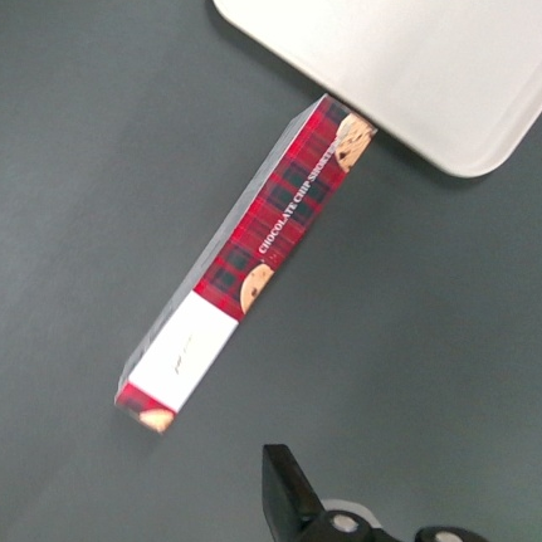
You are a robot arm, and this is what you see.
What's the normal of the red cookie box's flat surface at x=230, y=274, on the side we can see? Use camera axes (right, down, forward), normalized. [0.24, 0.13, -0.96]
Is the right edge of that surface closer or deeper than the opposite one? deeper
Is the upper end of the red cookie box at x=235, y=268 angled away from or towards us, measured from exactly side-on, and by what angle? 0°
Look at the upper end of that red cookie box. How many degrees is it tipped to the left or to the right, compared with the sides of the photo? right by 34°
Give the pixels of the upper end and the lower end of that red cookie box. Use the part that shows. x=346, y=105 and x=133, y=417
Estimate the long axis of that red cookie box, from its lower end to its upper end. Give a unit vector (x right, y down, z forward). [0.56, -0.83, 0.04]
